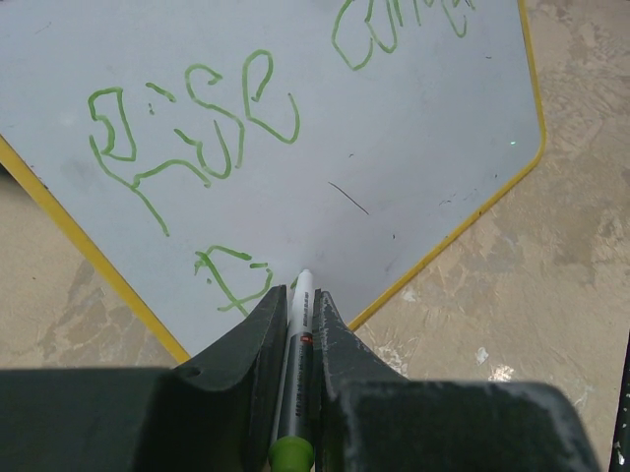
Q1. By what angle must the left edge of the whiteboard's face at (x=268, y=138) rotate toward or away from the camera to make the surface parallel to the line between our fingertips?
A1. turn it 30° away from the camera

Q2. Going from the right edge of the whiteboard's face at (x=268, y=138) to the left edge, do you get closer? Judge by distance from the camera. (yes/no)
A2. yes

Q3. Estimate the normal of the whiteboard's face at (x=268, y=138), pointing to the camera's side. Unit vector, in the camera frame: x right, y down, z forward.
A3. [0.50, 0.18, -0.85]

